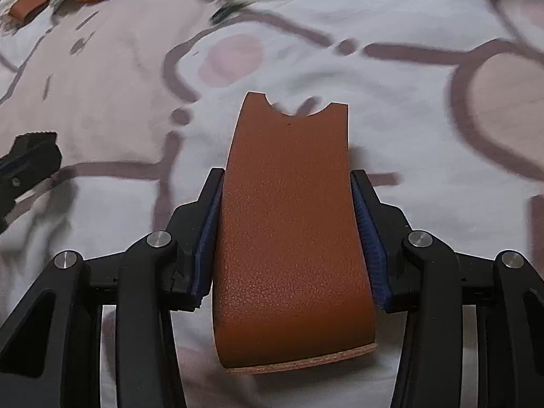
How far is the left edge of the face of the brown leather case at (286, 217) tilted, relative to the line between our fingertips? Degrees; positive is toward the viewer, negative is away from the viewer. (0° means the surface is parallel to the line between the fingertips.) 0
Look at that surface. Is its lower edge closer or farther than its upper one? closer
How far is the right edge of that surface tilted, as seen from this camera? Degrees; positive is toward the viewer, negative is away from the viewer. 1
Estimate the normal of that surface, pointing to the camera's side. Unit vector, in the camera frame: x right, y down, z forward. x=-0.04, y=-0.57, z=-0.82
